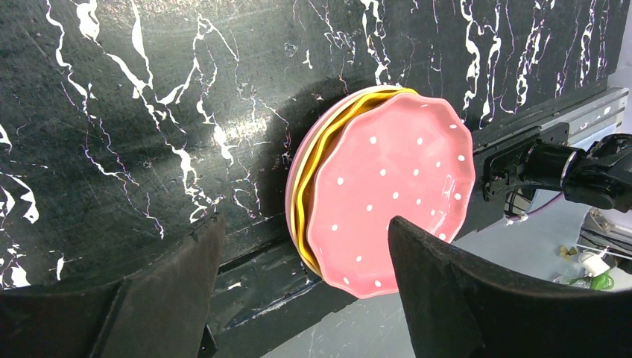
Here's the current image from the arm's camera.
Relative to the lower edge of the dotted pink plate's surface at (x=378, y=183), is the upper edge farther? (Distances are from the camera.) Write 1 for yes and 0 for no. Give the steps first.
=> Normal (right, down, forward): (0.48, 0.29, -0.83)
Result: 0
